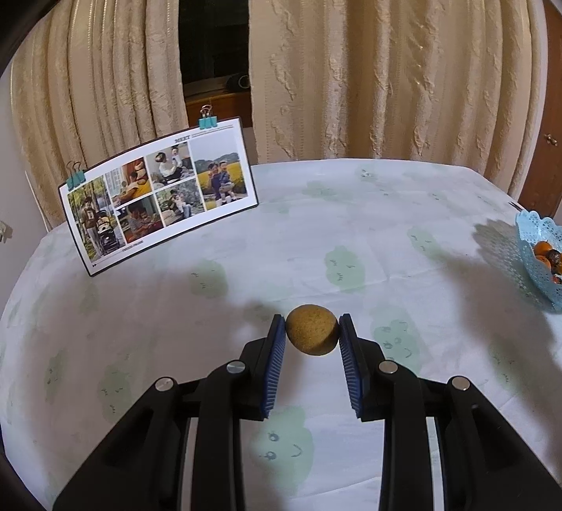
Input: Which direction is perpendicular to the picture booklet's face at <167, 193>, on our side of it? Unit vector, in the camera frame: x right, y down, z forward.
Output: x=0.43, y=0.30, z=-0.85
